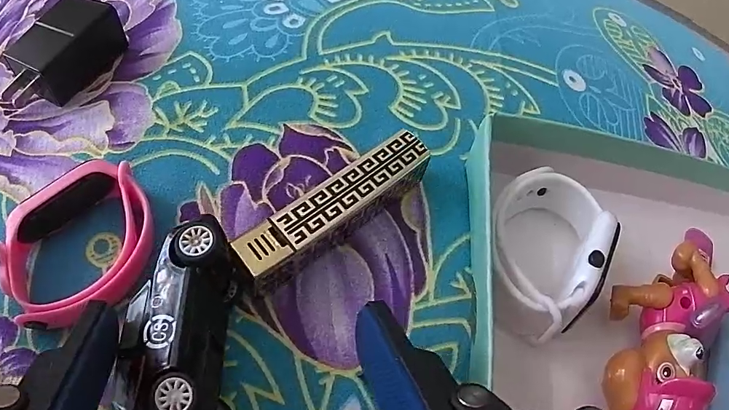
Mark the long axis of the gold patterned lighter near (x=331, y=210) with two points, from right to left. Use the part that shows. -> (x=423, y=143) and (x=237, y=276)
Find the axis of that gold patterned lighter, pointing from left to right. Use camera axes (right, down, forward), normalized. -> x=0.72, y=-0.53, z=0.46
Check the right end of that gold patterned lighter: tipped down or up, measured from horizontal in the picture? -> up
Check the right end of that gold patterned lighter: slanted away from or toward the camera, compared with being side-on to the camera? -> away
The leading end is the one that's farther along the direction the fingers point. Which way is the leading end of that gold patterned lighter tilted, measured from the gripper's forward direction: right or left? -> right
